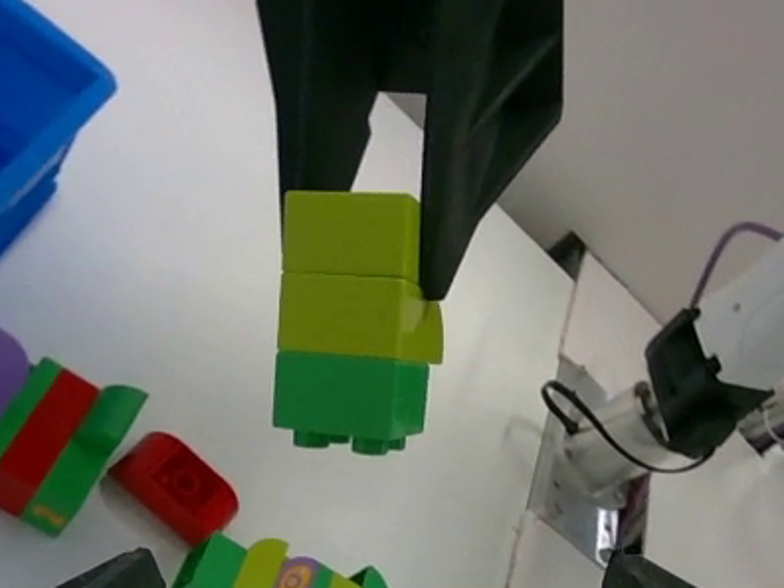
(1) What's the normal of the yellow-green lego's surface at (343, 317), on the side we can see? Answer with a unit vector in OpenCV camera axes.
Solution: x=-0.27, y=-0.12, z=-0.96
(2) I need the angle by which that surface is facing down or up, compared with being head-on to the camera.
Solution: 5 degrees up
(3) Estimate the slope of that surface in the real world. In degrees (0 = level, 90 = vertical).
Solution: 64 degrees
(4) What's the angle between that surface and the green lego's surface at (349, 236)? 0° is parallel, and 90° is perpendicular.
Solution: 1 degree
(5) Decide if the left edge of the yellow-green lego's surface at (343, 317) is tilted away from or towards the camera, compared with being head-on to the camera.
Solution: away from the camera
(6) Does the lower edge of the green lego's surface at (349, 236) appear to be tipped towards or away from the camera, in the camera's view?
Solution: towards the camera
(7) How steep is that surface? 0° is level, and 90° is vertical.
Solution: 64 degrees
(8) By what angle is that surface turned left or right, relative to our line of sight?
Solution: 19 degrees left
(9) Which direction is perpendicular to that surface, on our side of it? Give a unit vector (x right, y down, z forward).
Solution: x=-0.27, y=-0.09, z=-0.96
